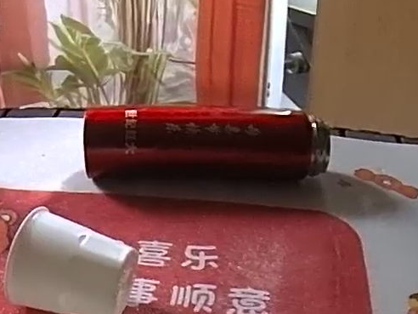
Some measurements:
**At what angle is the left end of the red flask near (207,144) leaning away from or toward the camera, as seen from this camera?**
3 degrees toward the camera

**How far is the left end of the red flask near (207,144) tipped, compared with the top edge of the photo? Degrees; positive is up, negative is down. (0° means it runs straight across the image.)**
0

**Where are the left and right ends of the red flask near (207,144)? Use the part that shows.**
(83,148) and (330,147)

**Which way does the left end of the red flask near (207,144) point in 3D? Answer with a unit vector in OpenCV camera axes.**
[-1.00, 0.01, -0.06]

